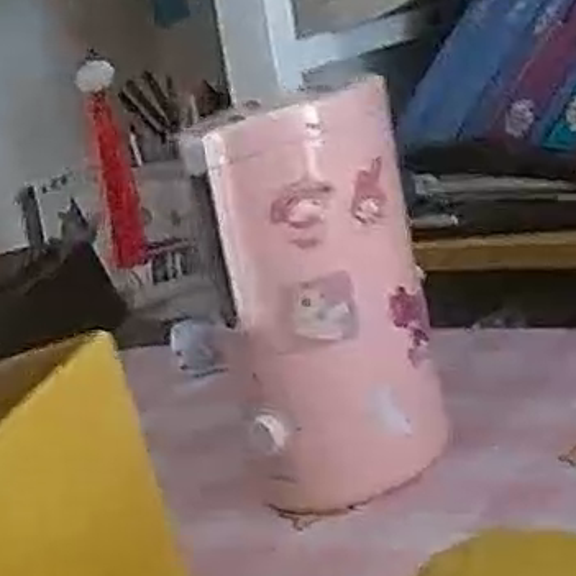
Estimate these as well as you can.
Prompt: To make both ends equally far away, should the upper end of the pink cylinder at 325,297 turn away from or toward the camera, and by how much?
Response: turn it 15 degrees away from the camera

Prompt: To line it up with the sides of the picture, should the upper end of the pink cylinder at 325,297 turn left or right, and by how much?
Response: turn it 14 degrees right

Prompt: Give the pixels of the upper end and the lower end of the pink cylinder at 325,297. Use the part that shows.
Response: 281,96 and 379,499

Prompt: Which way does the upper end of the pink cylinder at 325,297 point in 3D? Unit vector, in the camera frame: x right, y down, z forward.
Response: [-0.29, -0.93, -0.23]

